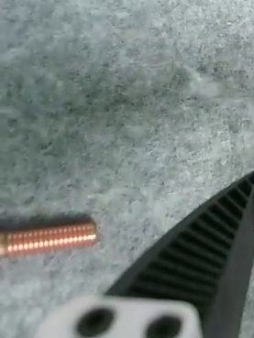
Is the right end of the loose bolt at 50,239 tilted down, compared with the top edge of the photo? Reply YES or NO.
NO
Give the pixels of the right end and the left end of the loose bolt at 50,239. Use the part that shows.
96,232 and 0,247
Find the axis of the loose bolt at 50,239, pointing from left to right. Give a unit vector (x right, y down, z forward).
(0.99, -0.08, 0.14)
